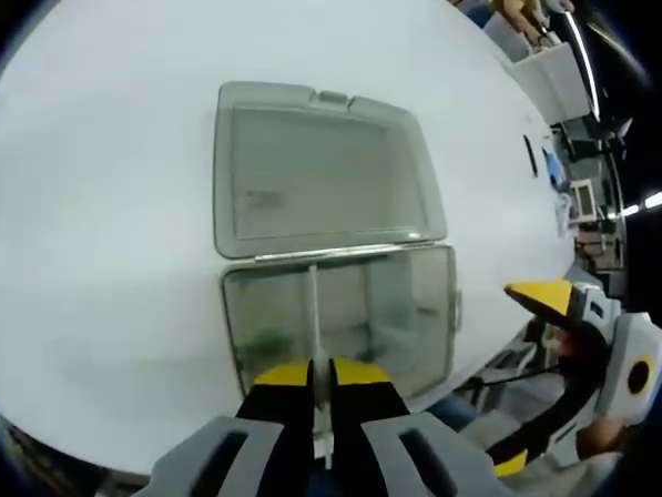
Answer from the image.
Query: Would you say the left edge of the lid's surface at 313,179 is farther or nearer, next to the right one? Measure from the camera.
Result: Nearer.
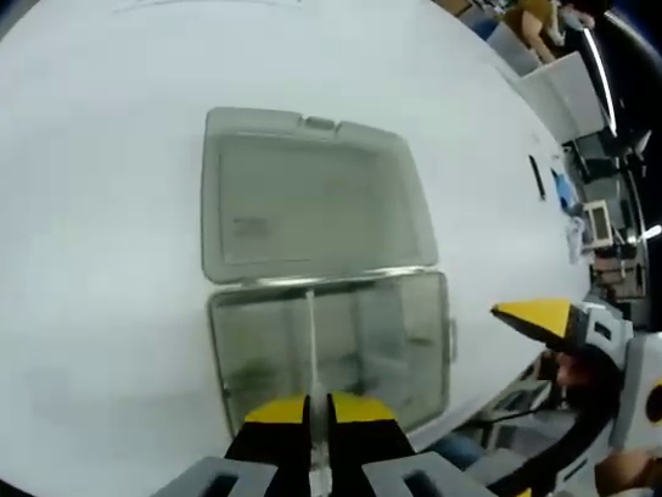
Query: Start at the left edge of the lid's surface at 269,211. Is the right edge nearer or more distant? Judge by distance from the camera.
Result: More distant.
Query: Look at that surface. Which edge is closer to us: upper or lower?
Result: Lower.
